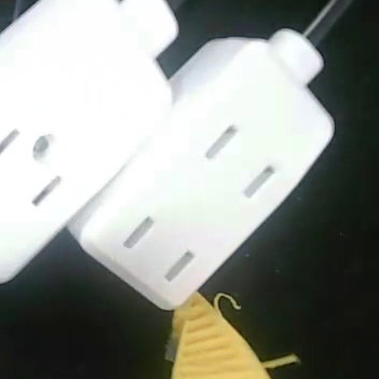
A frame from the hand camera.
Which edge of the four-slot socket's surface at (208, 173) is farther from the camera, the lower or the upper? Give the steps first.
Normal (right, down, forward): [0.41, 0.19, -0.89]
Result: The lower edge

